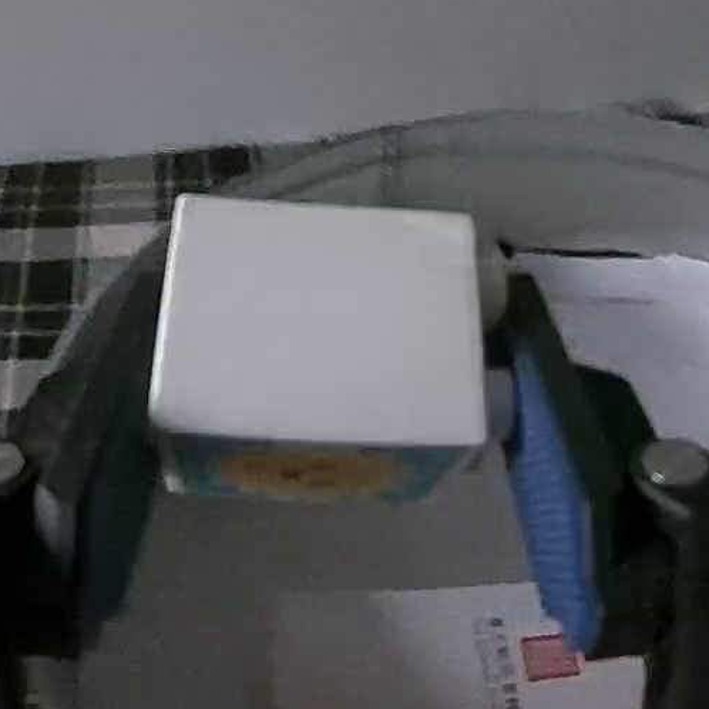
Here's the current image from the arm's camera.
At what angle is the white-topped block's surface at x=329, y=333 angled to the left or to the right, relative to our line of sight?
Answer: 3° right.
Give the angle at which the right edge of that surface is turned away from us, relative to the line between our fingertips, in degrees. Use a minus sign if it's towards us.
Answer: 2
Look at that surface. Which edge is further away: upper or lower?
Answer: Upper.
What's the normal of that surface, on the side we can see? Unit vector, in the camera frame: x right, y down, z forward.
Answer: x=0.06, y=-0.41, z=-0.91
